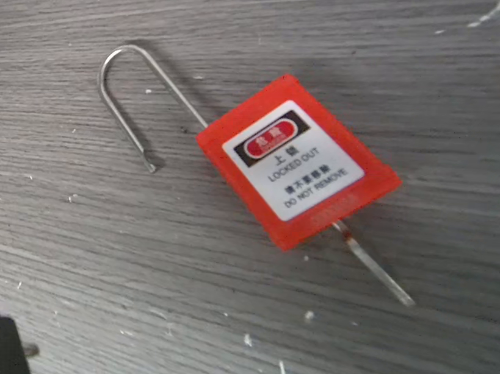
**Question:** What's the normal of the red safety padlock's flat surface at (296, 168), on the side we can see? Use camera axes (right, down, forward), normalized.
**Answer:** [-0.07, -0.16, -0.98]

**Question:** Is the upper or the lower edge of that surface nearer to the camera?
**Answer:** Lower.

